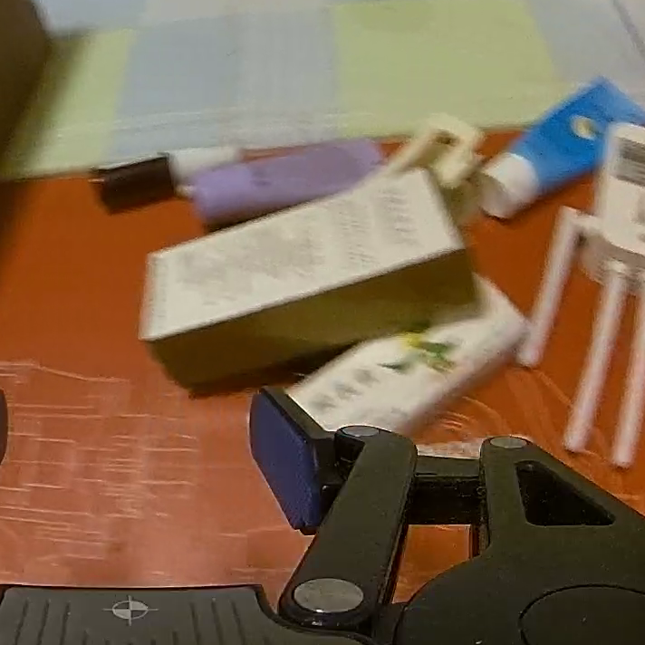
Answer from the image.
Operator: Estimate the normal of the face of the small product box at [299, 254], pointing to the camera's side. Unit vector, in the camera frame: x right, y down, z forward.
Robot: (-0.27, -0.63, -0.73)
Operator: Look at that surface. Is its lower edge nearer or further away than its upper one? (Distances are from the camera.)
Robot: Nearer
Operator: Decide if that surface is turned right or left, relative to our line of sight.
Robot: Left
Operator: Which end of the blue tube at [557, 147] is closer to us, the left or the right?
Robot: Left
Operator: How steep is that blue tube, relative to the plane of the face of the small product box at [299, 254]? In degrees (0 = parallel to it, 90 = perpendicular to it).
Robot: 10 degrees
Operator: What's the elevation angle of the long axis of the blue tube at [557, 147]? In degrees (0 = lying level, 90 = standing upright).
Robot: 10 degrees
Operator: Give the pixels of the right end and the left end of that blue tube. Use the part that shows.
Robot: [627, 83] and [484, 210]
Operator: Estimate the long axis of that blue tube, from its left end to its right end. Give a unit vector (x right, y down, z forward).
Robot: (0.74, -0.52, 0.43)
